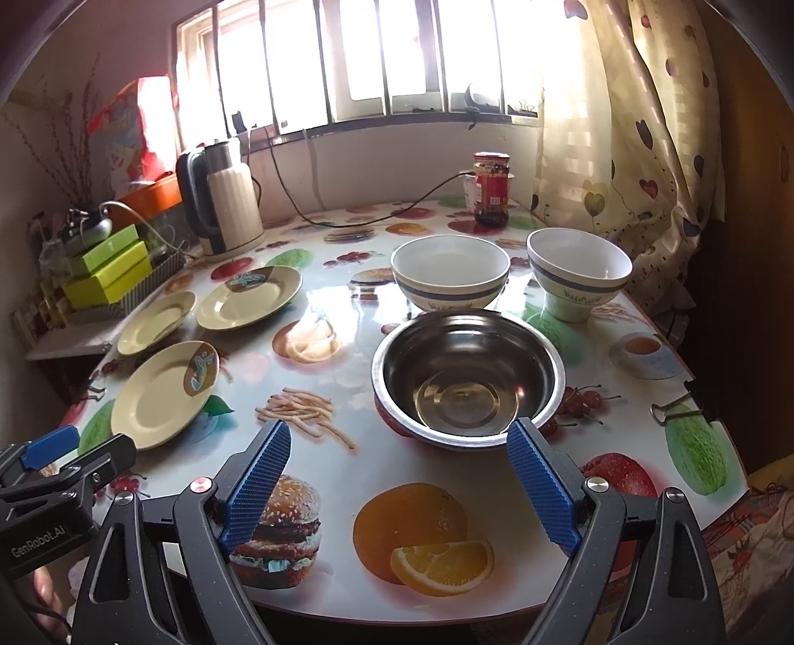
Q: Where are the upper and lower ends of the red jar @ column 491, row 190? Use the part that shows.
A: column 491, row 151 and column 491, row 228
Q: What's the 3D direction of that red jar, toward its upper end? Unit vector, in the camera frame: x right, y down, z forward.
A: (-0.10, -0.81, -0.58)
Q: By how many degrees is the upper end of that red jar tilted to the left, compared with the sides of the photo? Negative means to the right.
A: 0
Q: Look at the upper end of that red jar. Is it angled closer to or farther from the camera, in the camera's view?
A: closer
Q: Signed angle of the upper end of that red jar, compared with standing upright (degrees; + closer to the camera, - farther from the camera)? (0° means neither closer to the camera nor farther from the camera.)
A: 0
